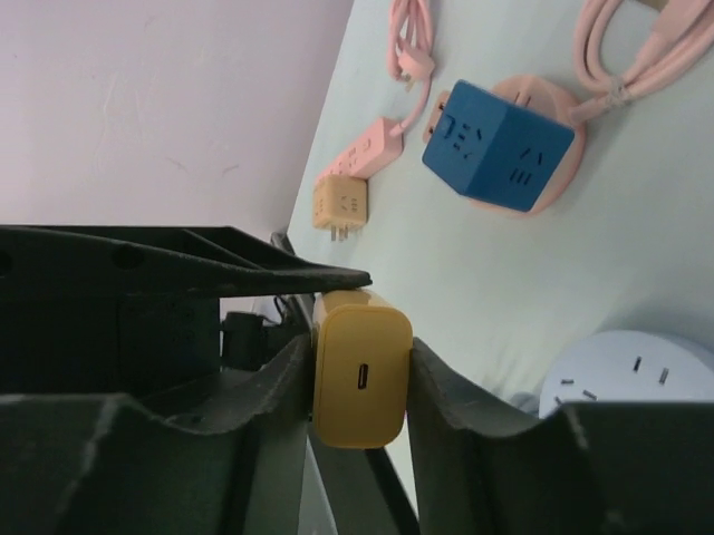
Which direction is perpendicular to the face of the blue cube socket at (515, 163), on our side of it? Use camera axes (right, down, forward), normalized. (0.36, 0.56, -0.75)
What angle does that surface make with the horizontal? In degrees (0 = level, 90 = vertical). 89 deg
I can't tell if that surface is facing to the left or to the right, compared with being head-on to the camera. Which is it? to the right
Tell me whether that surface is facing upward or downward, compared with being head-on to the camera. downward
